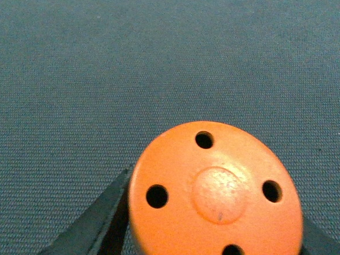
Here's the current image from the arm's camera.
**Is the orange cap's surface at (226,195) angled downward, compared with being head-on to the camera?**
nope

